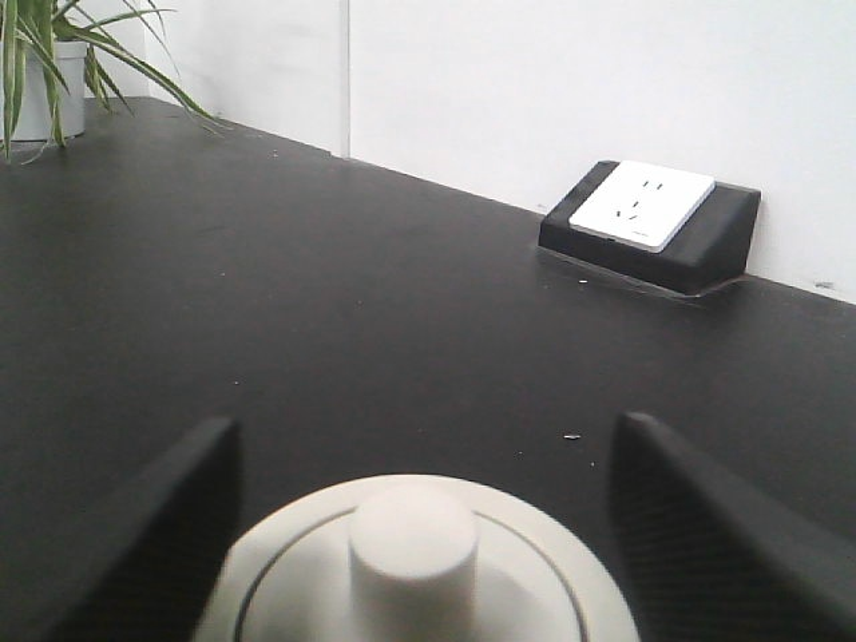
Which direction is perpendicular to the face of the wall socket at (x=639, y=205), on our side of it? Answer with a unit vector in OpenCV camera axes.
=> (-0.36, -0.64, -0.68)
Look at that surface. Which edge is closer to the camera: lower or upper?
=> the lower edge
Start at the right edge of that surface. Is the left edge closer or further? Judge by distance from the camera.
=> further
